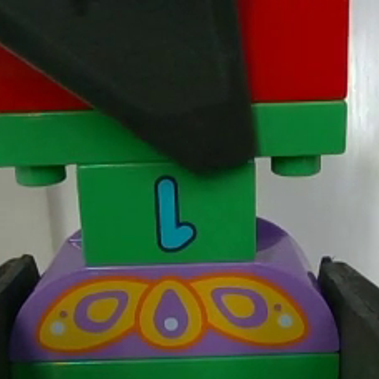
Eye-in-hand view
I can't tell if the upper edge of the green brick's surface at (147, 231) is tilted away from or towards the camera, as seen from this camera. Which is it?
towards
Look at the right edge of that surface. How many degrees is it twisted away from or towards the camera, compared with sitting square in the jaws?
3° away
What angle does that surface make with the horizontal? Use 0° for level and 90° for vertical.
19°
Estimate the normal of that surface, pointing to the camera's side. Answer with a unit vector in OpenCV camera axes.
(0.03, 0.19, -0.98)
